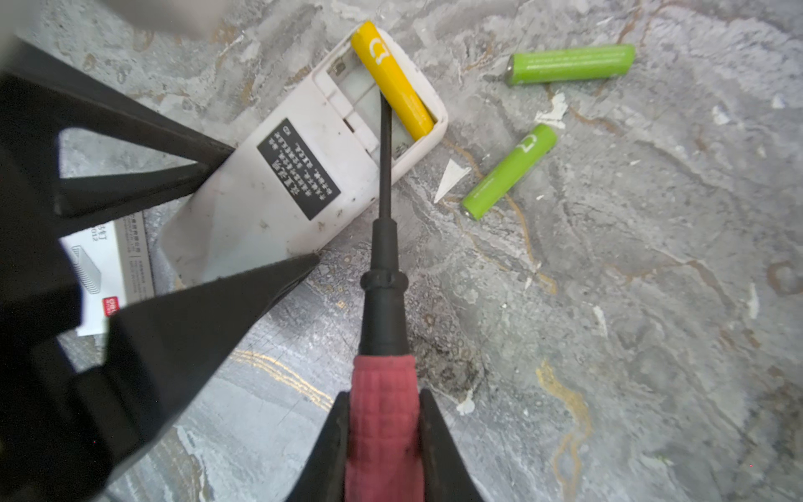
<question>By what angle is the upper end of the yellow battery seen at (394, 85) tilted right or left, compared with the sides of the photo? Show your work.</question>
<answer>Ends: upper (359, 28); lower (426, 135)
Result: Left by 32°.</answer>
